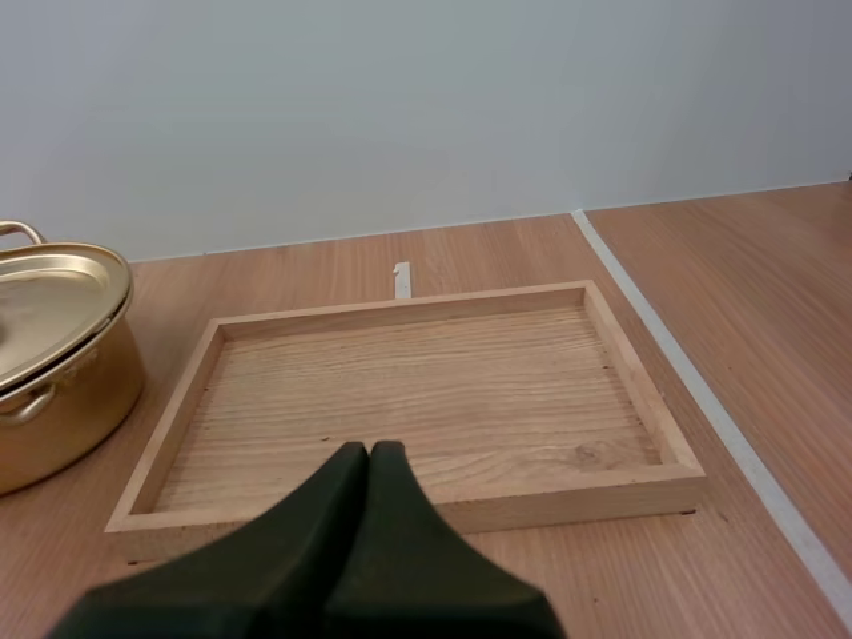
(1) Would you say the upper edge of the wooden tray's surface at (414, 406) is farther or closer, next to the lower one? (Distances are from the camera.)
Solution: Farther
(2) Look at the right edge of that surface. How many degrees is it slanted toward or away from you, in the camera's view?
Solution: 9° toward me
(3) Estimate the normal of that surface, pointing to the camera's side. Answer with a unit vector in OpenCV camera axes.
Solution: (-0.10, -0.80, -0.59)
